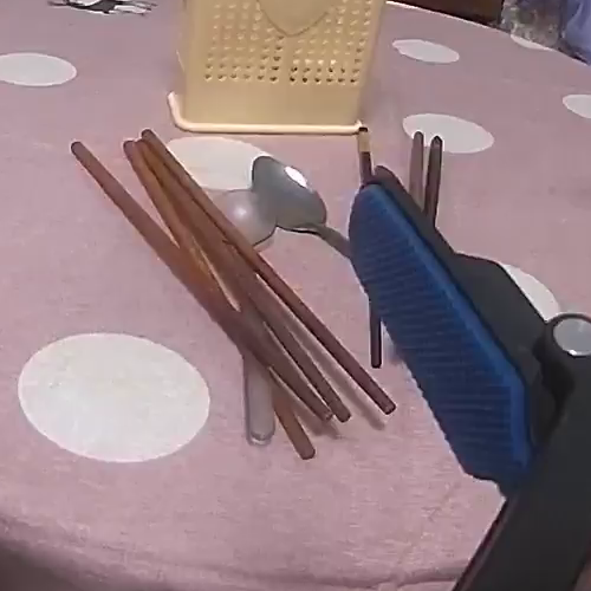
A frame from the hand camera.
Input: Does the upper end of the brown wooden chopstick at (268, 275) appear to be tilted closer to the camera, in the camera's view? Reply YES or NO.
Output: NO
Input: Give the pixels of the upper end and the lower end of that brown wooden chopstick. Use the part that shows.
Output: (141, 135) and (394, 411)
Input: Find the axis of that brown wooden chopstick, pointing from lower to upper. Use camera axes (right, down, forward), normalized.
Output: (-0.57, -0.61, 0.55)
